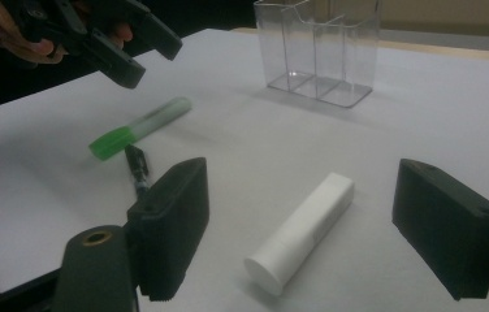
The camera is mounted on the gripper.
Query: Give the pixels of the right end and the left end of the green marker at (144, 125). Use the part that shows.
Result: (190, 101) and (94, 152)
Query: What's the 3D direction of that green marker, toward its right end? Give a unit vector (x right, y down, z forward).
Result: [0.68, -0.53, 0.51]
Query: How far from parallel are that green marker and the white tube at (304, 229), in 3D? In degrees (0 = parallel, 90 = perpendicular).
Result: 2°
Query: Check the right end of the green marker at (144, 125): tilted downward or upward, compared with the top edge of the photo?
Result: up
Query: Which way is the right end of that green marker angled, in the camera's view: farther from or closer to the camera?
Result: farther
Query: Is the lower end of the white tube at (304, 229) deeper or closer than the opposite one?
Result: closer
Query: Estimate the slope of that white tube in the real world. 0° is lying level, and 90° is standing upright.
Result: 3°
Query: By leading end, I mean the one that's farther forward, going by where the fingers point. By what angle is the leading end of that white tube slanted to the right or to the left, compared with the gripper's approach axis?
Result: right by 41°
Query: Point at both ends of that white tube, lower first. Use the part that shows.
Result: (257, 283) and (348, 178)
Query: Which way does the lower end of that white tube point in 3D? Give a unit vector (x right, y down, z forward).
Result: [-0.68, 0.50, -0.53]
